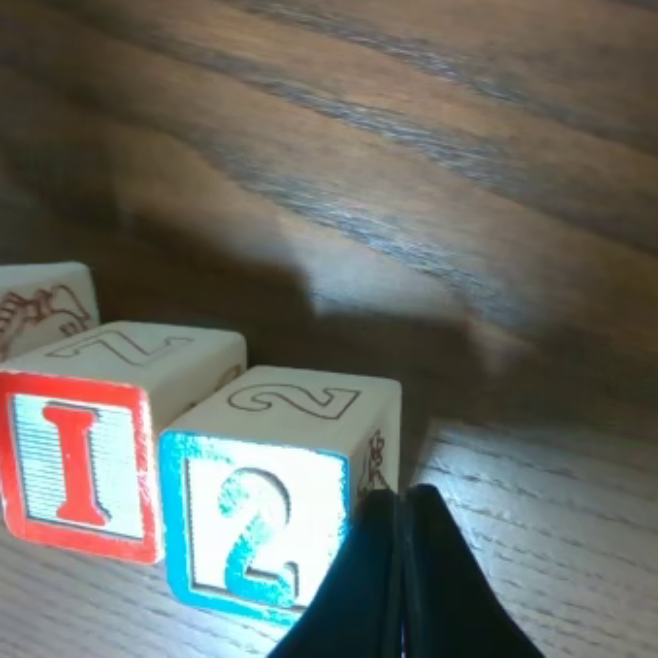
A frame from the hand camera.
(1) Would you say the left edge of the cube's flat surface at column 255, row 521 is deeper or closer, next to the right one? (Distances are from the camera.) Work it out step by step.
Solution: Normal (right, down, forward): [-0.32, 0.22, -0.92]
Result: deeper
